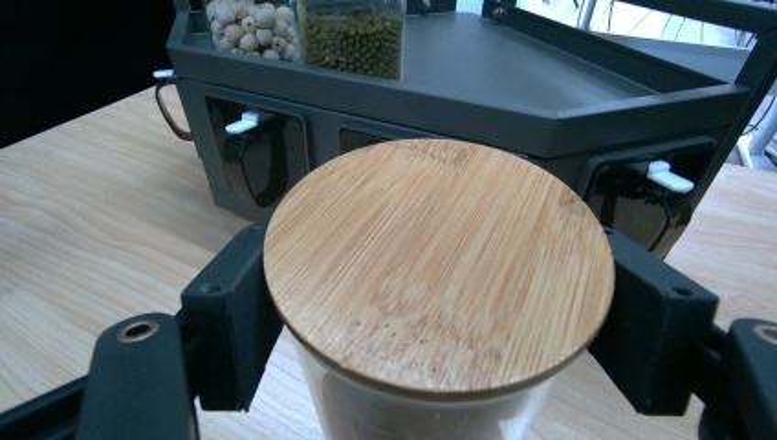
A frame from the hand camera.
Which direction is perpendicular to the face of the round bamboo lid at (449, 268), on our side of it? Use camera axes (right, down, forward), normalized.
[0.01, -0.72, -0.69]
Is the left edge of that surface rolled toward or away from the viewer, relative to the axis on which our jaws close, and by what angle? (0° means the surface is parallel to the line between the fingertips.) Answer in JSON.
{"direction": "none", "degrees": 0}
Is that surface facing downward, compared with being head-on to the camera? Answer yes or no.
no
